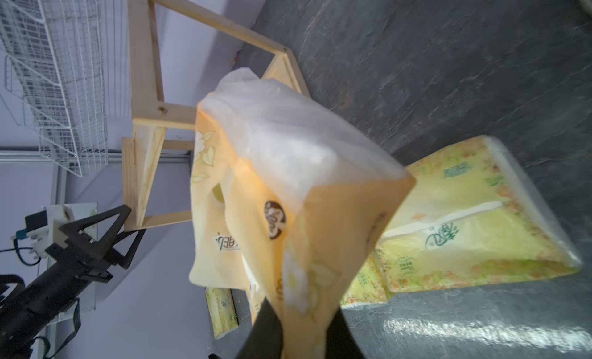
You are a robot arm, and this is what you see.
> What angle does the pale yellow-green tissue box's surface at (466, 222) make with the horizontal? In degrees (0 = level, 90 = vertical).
3°
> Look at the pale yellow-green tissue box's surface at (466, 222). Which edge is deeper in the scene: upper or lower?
lower
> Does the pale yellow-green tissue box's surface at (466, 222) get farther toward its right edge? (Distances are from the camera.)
no
